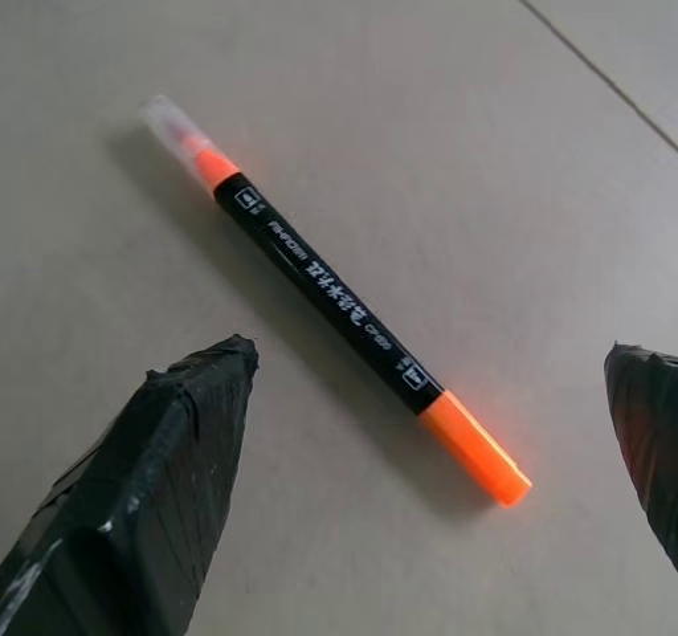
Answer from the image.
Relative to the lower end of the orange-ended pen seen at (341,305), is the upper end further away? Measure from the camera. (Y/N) Y
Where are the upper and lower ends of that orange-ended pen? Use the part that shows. (150,100) and (520,499)
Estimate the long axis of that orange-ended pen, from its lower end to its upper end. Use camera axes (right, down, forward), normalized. x=-0.67, y=-0.73, z=0.15
